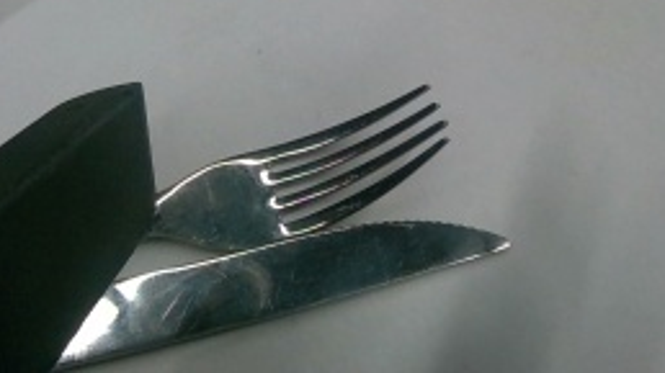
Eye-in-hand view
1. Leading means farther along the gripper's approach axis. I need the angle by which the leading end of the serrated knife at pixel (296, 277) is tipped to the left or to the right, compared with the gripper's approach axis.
74° right
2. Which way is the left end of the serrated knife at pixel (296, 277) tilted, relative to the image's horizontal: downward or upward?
down
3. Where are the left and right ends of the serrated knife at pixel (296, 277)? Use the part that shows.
(56, 335) and (504, 226)
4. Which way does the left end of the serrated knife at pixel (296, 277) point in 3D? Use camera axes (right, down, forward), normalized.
x=-0.97, y=0.19, z=-0.14
